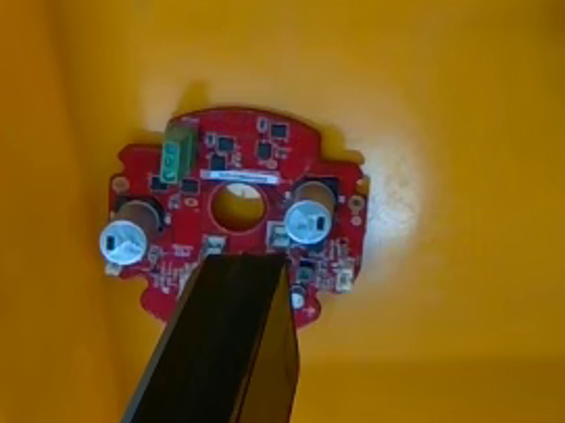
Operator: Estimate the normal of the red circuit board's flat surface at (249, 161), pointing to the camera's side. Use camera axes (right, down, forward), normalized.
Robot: x=-0.15, y=0.50, z=-0.85
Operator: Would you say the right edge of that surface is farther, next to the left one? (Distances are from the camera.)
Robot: No.
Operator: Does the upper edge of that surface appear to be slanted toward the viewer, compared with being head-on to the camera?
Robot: Yes.
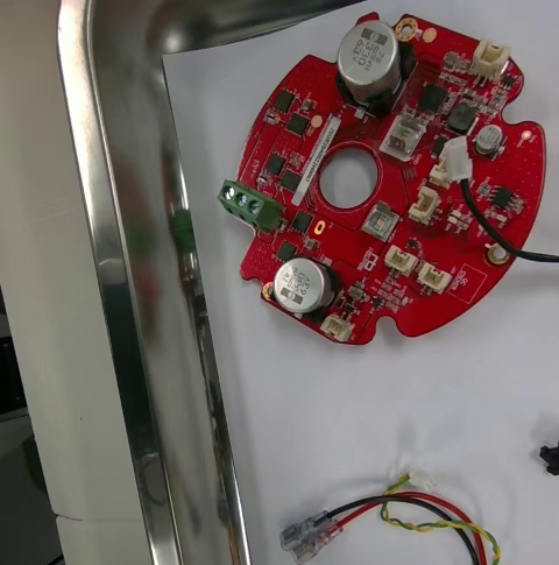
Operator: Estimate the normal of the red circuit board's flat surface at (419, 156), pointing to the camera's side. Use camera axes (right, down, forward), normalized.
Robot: x=-0.33, y=-0.06, z=-0.94
